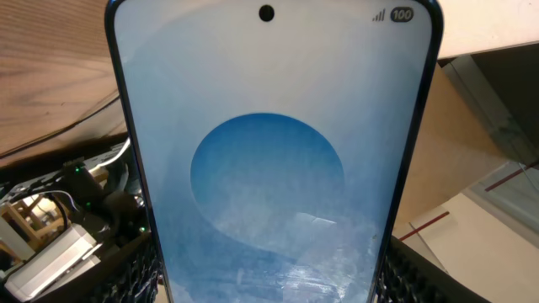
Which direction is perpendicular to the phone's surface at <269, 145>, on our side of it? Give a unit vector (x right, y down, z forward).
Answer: [-0.05, 0.38, -0.92]
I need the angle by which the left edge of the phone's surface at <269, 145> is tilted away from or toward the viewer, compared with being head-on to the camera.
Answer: Away by 3 deg.
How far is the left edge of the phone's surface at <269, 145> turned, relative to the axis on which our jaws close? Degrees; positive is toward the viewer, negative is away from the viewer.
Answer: -2
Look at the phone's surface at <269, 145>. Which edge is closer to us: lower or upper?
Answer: Upper.
